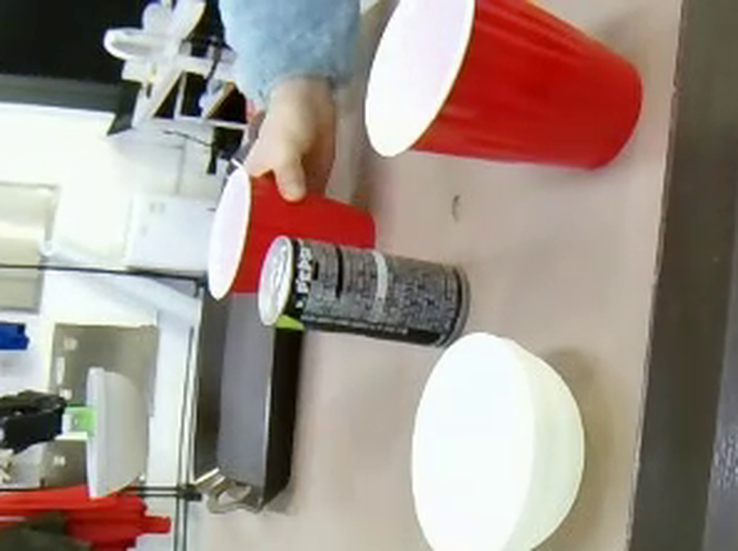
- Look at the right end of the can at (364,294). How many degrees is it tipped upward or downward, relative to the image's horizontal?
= downward by 9 deg
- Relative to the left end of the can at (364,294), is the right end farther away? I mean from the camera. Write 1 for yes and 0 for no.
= 1
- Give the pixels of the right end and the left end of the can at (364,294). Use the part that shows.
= (467,311) and (261,280)
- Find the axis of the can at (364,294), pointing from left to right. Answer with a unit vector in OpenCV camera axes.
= x=0.90, y=0.17, z=0.41
